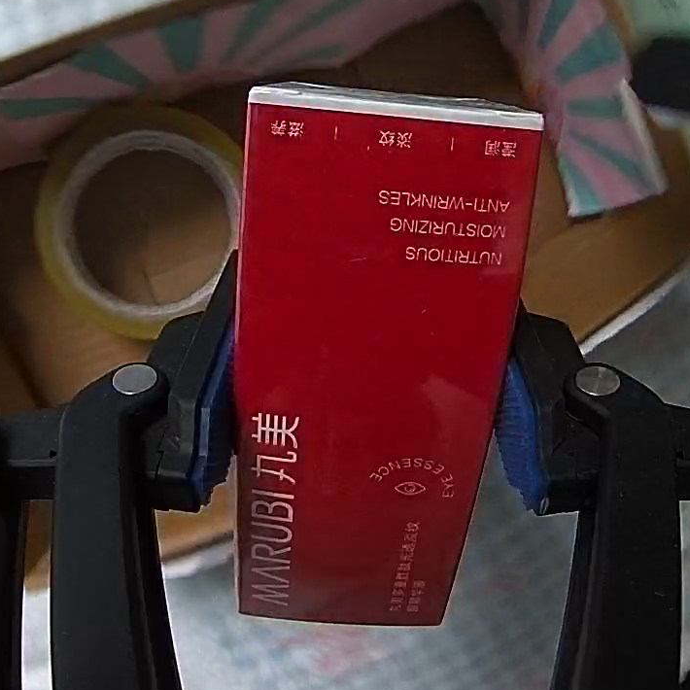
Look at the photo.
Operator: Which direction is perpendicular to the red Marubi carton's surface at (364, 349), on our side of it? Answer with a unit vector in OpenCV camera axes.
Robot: (-0.02, 0.43, -0.90)
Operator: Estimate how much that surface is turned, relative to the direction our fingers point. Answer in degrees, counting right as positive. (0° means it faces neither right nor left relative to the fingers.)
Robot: 0
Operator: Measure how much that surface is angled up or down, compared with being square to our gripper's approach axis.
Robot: up by 11°
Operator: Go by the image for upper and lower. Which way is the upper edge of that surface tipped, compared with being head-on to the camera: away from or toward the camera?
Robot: toward
